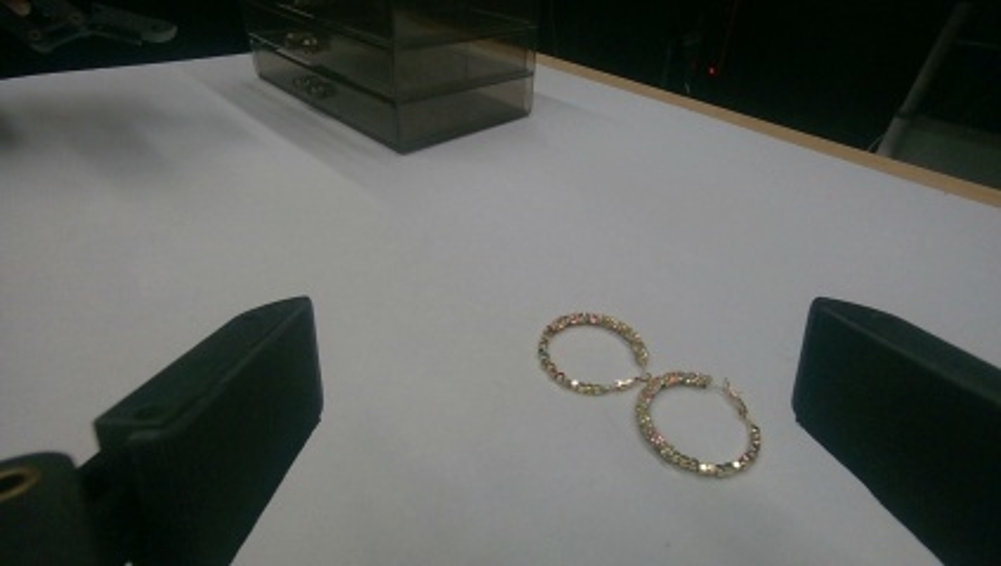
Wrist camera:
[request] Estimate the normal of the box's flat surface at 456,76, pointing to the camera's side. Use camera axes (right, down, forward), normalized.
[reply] (0.70, 0.44, -0.56)
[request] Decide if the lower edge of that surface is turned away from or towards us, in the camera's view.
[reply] Away.
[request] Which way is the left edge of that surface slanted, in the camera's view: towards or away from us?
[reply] Towards.
